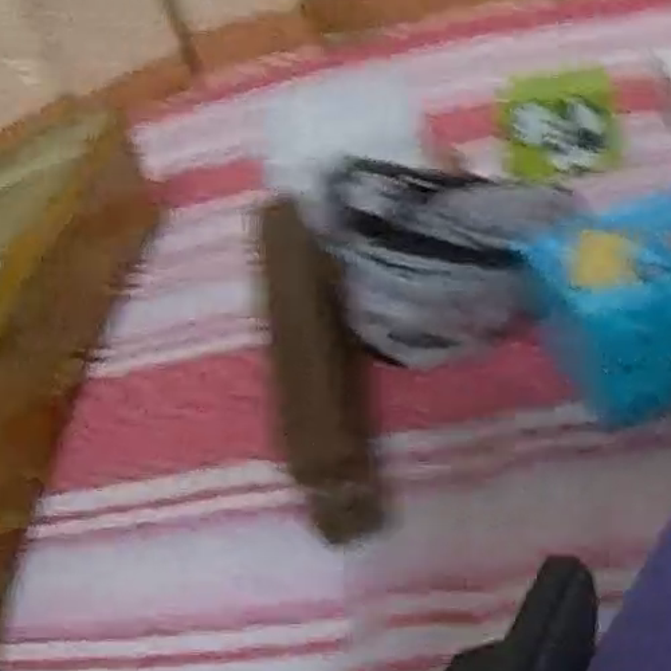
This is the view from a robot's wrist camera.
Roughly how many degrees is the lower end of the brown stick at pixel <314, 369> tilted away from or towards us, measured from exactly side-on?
Towards by 43 degrees
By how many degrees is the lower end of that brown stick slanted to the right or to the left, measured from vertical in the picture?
Right by 10 degrees
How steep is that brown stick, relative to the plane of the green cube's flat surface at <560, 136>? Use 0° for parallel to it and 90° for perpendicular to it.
66 degrees
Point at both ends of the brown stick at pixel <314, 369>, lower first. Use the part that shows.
<351, 540> and <289, 196>
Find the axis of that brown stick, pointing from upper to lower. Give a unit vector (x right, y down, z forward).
[0.15, 0.71, -0.68]
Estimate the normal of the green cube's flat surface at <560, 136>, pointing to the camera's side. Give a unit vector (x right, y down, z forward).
[-0.20, 0.52, -0.83]
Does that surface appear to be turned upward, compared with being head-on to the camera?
No
